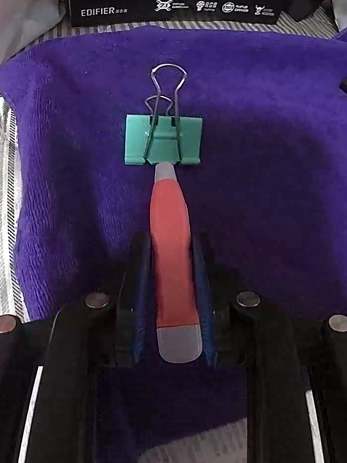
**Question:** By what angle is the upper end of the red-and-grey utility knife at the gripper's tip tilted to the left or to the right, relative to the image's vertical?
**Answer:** left by 5°

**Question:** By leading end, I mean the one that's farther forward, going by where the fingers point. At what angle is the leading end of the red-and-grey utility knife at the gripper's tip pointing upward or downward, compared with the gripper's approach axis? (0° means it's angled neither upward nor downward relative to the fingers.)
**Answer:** up by 41°

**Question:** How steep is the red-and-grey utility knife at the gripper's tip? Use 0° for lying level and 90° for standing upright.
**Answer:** 3°

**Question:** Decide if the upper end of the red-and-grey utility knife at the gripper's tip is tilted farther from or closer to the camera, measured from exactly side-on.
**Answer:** farther

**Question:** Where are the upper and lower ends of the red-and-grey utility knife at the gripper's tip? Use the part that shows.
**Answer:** (164, 162) and (182, 363)

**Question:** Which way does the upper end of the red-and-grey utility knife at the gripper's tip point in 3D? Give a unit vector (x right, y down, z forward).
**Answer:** [-0.08, -0.93, 0.36]

